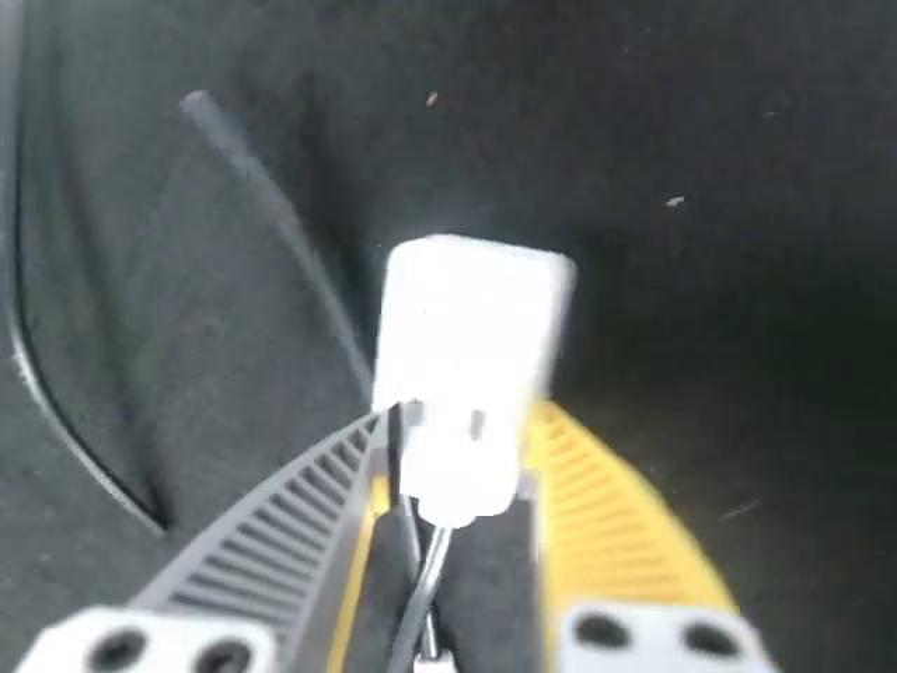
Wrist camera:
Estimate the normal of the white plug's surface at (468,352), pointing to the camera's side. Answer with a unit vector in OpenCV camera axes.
(-0.21, 0.23, -0.95)
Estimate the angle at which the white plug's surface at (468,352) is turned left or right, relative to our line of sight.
11 degrees left.
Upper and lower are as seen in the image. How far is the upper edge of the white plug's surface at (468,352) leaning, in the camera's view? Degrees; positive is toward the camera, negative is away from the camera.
15
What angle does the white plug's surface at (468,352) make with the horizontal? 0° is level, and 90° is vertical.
3 degrees.
